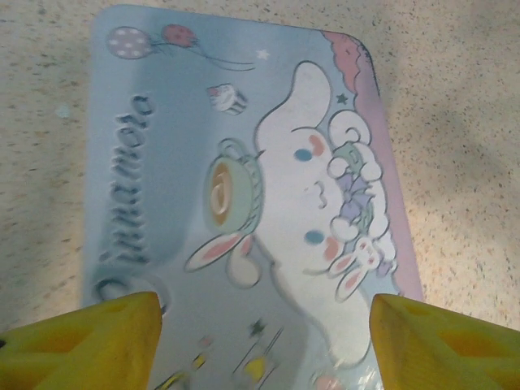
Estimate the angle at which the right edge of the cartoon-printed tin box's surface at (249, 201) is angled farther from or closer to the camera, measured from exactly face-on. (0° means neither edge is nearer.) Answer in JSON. {"direction": "farther", "degrees": 14}
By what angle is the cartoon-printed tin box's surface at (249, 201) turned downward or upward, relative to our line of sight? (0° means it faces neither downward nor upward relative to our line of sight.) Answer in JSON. {"direction": "up", "degrees": 14}
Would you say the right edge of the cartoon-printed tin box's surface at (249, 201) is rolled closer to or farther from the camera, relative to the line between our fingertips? farther
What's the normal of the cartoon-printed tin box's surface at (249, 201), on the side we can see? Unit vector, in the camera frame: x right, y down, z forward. (0.27, -0.26, -0.93)
